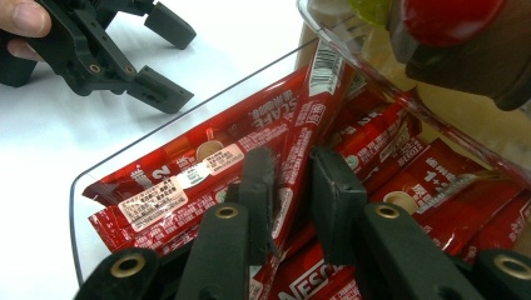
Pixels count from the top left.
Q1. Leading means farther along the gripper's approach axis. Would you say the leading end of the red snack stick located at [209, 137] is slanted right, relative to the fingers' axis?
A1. Yep.

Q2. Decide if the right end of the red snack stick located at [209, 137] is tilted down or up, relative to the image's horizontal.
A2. Up.

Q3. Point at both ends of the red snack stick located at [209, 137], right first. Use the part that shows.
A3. [312, 78] and [90, 205]

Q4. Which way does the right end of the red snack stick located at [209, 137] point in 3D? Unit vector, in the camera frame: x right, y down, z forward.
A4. [0.83, -0.51, 0.24]

